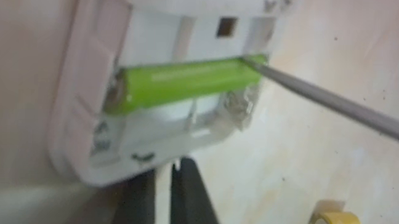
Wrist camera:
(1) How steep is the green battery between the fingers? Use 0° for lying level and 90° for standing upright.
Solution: 5°
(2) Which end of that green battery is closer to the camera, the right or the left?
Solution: The left end
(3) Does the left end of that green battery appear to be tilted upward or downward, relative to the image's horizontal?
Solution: Downward
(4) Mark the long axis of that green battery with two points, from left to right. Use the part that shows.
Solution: (102, 96) and (268, 67)
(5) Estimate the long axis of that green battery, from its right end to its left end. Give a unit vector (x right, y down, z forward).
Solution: [-0.73, 0.17, -0.66]
